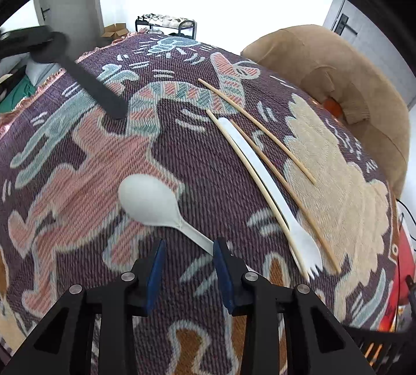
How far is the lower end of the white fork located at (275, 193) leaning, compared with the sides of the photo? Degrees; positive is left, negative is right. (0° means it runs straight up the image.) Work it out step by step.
Ends: lower (317, 276); upper (220, 117)
Result: -31
